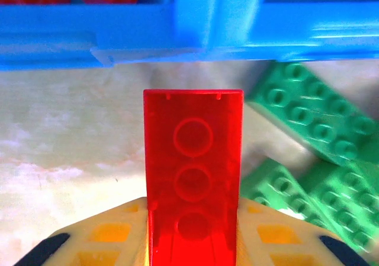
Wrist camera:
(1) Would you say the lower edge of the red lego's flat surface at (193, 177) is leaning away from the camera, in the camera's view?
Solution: yes
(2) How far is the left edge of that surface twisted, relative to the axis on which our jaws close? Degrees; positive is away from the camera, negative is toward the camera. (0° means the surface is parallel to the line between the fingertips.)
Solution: -2
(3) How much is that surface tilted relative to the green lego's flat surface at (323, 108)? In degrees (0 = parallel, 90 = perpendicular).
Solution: 3 degrees
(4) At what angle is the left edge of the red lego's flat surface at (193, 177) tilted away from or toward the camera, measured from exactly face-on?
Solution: toward the camera by 2 degrees
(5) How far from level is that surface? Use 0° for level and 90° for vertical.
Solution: 5 degrees
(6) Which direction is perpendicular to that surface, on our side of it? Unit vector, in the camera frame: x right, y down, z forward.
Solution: (0.01, 0.12, -0.99)
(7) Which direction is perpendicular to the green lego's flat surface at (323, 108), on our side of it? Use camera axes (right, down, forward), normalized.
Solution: (0.05, 0.14, -0.99)
